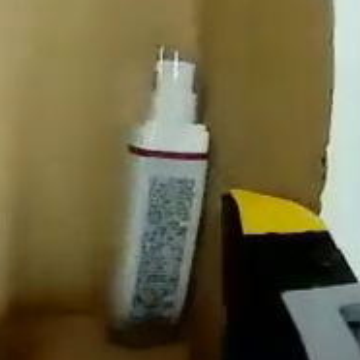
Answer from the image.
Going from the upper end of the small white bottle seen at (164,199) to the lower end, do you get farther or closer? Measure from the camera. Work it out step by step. Ends: lower (142,343); upper (179,52)
Axis, upper to lower (right, down, forward): (-0.10, 0.99, 0.14)
Result: Farther.
